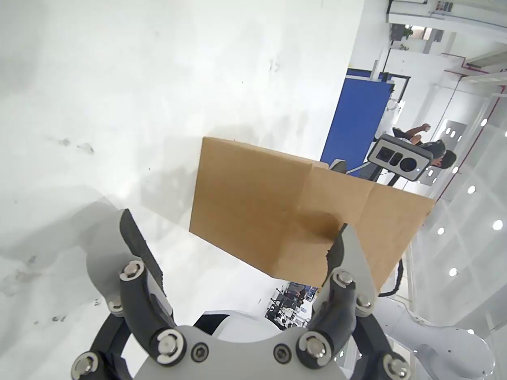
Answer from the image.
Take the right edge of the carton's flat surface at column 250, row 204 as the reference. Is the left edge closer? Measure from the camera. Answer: No
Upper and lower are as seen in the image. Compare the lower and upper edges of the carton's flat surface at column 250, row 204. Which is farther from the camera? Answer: Lower
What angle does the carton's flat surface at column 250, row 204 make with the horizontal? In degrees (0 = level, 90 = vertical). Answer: 89°
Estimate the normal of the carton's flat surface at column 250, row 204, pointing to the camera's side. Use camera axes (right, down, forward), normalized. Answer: (-0.42, 0.09, -0.90)
